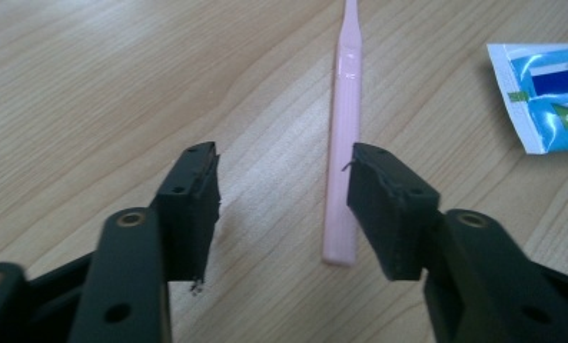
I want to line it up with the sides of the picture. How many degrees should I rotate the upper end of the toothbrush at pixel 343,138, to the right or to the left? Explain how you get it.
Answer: Ends: upper 353,0; lower 334,264
Result: turn it 4 deg left
